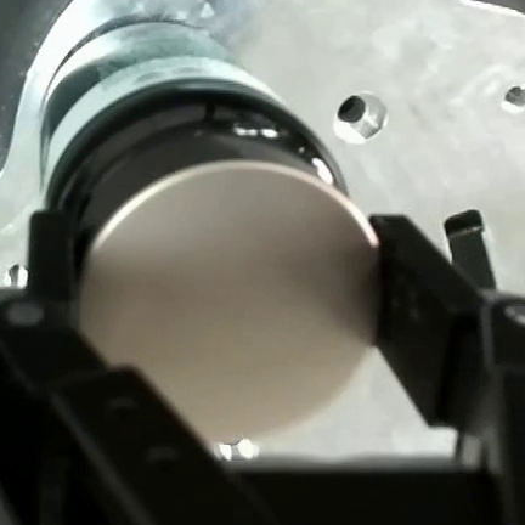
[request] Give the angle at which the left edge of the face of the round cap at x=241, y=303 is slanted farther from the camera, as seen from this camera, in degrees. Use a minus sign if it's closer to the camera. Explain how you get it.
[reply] Normal (right, down, forward): (0.28, 0.37, -0.89)
Result: -16
